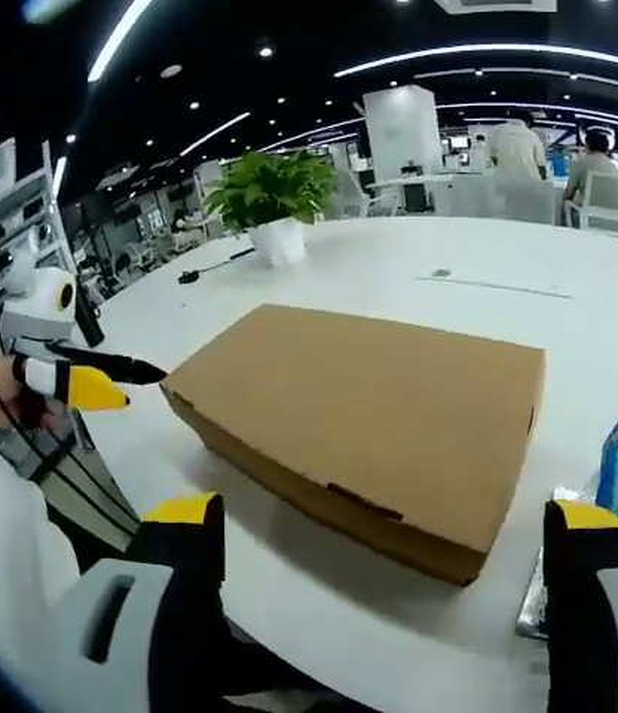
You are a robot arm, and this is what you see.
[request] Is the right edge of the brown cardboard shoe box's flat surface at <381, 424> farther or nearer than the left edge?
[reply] nearer
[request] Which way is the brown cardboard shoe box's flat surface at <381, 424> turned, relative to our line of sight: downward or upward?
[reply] up
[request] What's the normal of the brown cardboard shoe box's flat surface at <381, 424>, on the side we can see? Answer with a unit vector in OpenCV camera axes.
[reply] x=-0.27, y=-0.80, z=-0.54
